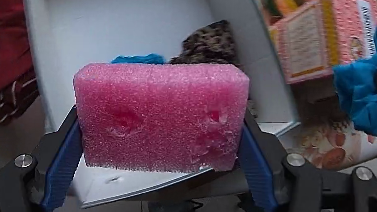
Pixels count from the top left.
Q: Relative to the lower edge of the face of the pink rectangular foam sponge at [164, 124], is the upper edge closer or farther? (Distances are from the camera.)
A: Closer.
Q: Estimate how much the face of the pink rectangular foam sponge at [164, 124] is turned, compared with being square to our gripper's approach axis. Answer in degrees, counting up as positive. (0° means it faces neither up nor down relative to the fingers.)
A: 7
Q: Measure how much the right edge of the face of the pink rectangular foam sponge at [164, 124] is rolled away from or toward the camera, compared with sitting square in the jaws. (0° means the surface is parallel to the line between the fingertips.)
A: Toward by 2 degrees.
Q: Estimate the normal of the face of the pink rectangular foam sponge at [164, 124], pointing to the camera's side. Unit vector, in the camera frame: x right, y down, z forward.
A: x=0.08, y=0.37, z=-0.93
